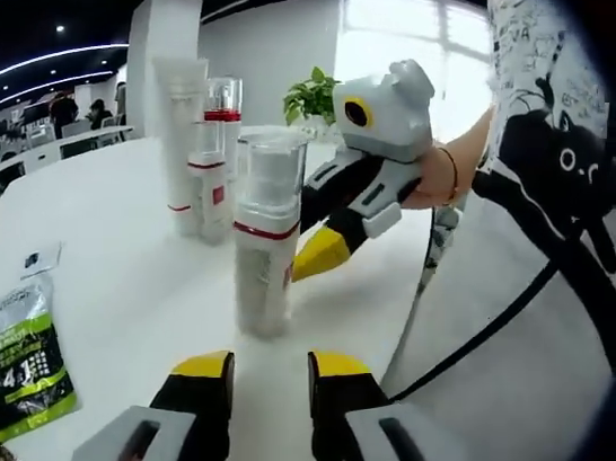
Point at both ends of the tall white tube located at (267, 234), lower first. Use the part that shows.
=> (257, 336) and (276, 132)
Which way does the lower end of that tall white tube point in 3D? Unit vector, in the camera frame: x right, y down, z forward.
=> [-0.16, 0.89, 0.42]
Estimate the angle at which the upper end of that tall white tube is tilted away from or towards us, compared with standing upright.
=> 3° away
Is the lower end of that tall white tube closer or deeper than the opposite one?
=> Deeper
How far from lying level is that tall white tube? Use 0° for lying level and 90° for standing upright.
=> 87°
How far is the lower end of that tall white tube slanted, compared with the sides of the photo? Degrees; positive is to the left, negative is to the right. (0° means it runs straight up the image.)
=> 6
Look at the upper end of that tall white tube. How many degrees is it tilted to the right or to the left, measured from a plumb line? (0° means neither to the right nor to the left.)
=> 0°
